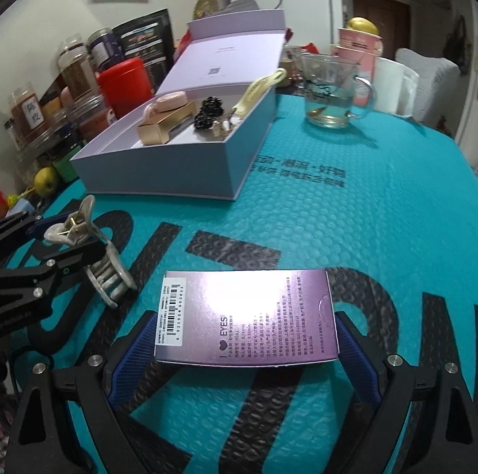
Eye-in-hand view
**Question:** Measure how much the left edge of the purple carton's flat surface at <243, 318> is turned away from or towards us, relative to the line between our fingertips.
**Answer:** away from us by 2°

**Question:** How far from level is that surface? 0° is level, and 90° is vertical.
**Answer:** 5°

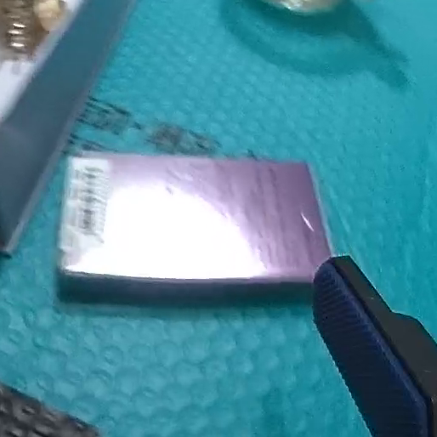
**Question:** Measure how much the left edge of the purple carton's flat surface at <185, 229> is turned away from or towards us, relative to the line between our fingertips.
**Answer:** towards us by 2°

